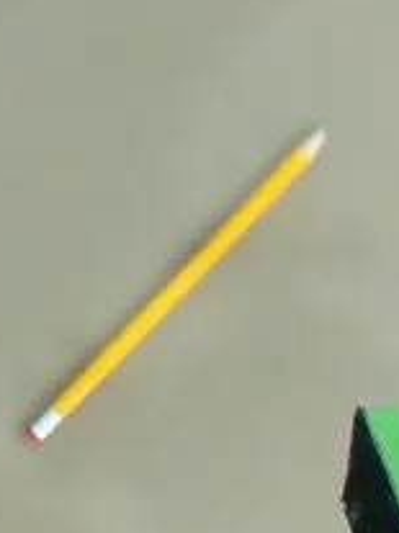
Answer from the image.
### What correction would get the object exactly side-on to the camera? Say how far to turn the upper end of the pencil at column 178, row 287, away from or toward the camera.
turn it 2 degrees away from the camera

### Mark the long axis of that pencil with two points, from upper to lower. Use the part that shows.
column 324, row 131 and column 27, row 439

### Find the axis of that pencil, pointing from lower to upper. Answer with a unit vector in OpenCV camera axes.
[0.69, -0.72, 0.00]

